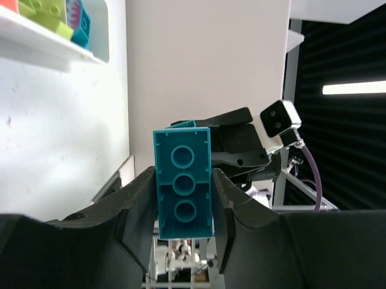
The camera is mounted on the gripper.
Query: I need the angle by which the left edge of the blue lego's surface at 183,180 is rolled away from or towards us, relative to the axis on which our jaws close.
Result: 0 deg
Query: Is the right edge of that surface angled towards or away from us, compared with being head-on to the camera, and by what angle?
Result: towards us by 4 deg
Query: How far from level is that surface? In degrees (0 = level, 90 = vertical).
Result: 86 deg
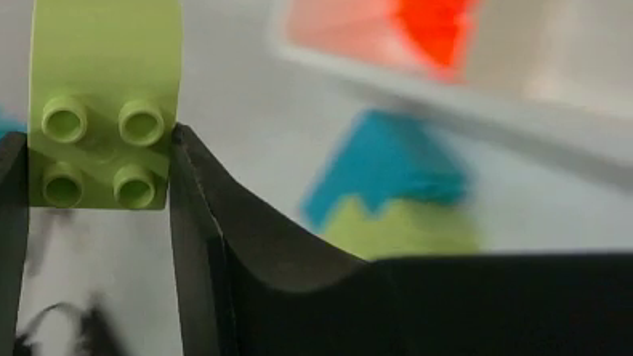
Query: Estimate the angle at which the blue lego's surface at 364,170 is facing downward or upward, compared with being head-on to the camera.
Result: upward by 10 deg
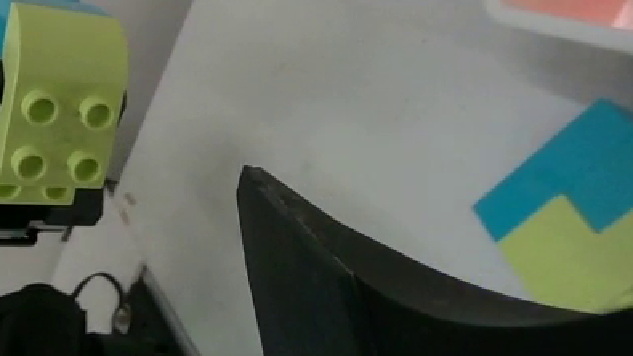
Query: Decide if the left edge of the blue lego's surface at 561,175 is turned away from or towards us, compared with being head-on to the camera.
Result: away from us
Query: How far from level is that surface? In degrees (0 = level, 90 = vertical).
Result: 1 deg
